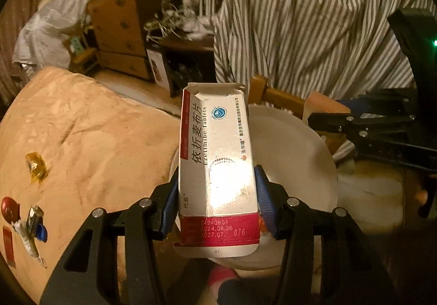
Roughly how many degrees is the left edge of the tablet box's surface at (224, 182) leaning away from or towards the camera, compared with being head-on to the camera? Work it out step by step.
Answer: Normal (right, down, forward): (-0.07, -0.34, -0.94)
Result: Away by 2 deg
